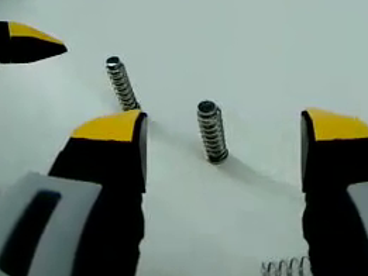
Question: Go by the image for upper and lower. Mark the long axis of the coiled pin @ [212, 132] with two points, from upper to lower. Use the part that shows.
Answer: [206, 101] and [218, 162]

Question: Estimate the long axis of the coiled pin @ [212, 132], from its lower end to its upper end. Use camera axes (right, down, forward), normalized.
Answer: [-0.17, -0.60, -0.78]

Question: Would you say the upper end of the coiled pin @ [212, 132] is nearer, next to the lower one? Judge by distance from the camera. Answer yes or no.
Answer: yes

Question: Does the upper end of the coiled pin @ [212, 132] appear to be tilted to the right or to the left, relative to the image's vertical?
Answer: to the left

